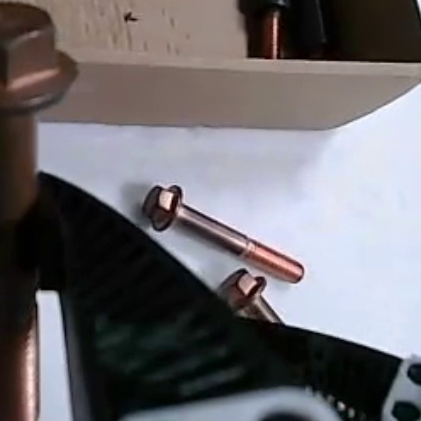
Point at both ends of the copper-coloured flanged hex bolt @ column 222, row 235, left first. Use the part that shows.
column 146, row 196 and column 302, row 277
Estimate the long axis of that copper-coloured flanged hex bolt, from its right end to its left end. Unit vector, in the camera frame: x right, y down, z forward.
[-0.81, -0.42, -0.40]
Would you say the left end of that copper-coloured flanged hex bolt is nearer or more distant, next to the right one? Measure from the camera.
nearer
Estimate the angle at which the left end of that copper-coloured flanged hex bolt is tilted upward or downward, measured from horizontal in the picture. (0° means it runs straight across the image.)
up by 28°
